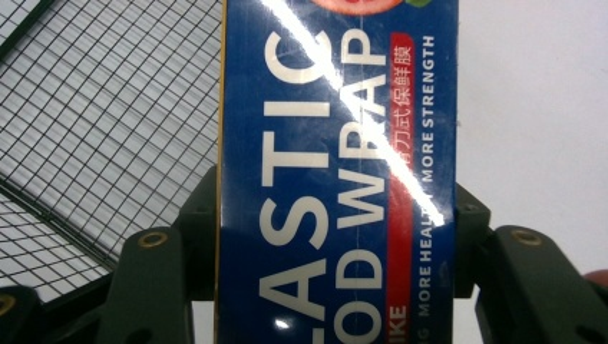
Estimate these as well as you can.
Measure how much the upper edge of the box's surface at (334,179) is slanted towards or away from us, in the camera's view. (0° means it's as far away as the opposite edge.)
0 degrees
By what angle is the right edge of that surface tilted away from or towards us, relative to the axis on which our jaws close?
Towards us by 1 degree
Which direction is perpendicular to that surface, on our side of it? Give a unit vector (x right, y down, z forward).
[0.00, -0.02, -1.00]
